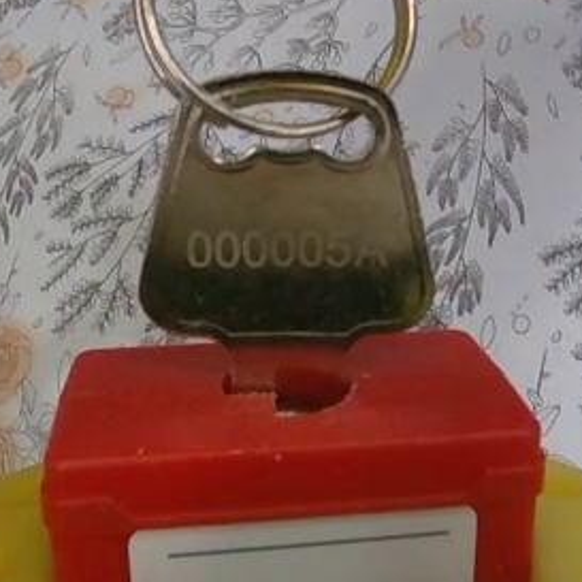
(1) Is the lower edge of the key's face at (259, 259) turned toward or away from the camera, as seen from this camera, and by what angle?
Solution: away by 1 degree
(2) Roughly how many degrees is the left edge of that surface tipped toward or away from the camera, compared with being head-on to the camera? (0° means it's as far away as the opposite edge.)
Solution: away by 5 degrees
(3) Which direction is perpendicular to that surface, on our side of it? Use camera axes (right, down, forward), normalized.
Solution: (-0.06, 0.06, -1.00)
